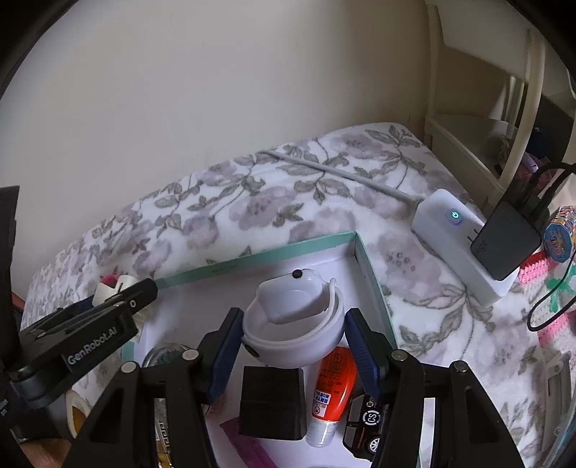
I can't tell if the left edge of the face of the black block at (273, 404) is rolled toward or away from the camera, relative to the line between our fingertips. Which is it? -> away
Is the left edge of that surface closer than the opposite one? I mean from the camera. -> no
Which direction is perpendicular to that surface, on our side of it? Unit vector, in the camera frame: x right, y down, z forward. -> (-0.21, -0.64, -0.74)
